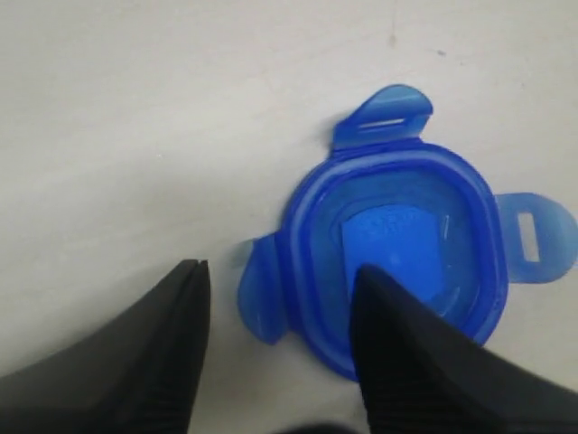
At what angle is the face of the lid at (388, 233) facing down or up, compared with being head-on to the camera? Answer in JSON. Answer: {"direction": "down", "degrees": 6}
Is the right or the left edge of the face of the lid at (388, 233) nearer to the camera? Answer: the left edge
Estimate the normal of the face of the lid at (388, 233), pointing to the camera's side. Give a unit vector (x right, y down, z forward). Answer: x=0.22, y=0.06, z=-0.97
